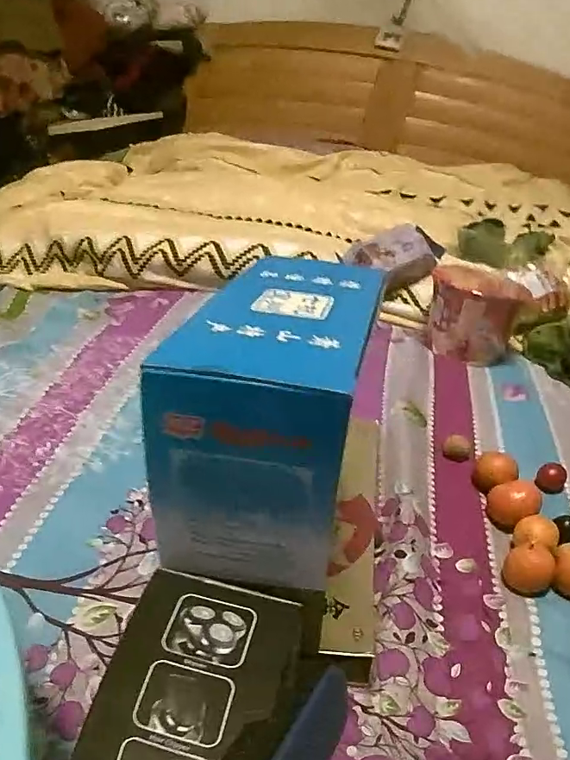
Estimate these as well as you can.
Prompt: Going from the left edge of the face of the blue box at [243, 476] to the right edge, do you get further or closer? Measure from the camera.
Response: closer

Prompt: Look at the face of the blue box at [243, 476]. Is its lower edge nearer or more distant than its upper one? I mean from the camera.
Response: more distant

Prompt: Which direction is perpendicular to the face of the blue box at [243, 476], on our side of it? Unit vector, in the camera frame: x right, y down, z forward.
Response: x=-0.18, y=0.41, z=-0.89

